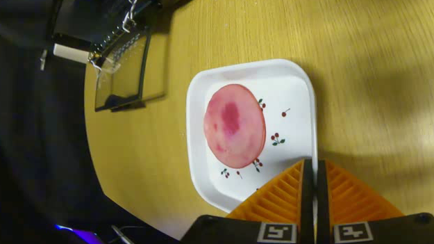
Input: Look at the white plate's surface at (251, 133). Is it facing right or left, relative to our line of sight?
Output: left
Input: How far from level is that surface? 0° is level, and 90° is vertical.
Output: 1°
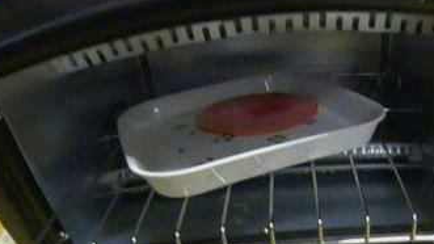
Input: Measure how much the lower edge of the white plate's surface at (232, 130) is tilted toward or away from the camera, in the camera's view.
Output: toward by 61°
